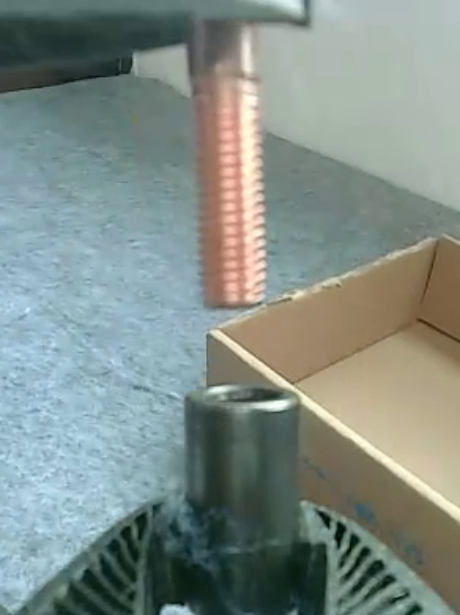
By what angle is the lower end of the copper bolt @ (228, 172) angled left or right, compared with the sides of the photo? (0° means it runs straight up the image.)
2° right.
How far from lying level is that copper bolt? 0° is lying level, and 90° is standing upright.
49°.
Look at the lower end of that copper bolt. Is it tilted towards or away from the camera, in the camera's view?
Towards.
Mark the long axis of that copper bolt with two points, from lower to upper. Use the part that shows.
(232, 307) and (222, 21)
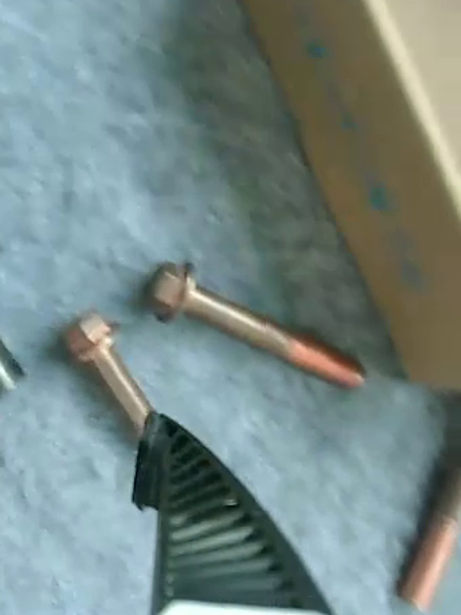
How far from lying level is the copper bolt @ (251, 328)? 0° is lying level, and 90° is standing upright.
7°.
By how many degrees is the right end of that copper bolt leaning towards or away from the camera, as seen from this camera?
28° away.
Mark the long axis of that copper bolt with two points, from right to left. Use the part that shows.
(363, 381) and (151, 280)
